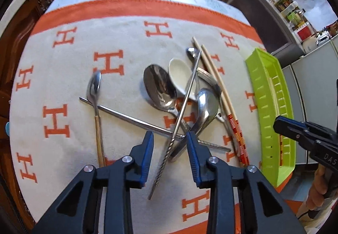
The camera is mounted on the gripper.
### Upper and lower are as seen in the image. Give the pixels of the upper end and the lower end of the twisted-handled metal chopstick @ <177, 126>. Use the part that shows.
<200, 50> and <149, 199>

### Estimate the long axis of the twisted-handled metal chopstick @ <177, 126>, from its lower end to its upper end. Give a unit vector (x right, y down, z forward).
[0.33, -0.93, 0.16]

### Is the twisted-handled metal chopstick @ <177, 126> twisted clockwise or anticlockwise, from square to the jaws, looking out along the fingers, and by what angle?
22° clockwise

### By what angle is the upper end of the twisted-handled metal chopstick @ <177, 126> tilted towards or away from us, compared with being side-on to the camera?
10° away

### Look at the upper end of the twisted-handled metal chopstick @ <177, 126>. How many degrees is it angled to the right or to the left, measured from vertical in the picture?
19° right

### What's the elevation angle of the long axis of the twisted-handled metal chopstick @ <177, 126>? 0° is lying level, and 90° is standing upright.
5°

